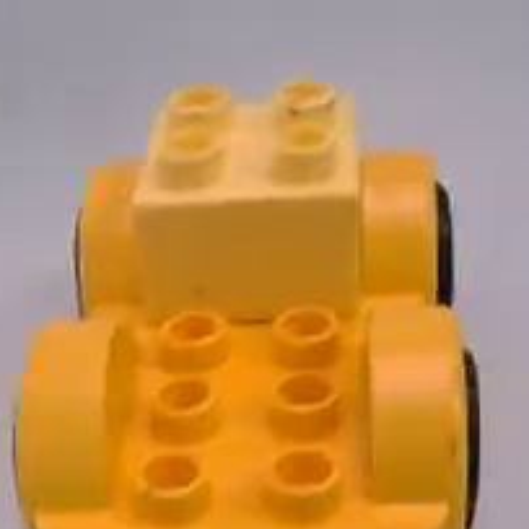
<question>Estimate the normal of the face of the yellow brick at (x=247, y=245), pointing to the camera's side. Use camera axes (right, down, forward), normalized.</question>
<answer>[-0.06, 0.23, -0.97]</answer>
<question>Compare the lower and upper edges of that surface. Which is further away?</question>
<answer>Lower.</answer>
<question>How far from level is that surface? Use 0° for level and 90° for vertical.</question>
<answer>74°.</answer>
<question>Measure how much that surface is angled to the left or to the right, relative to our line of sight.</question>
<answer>4° left.</answer>
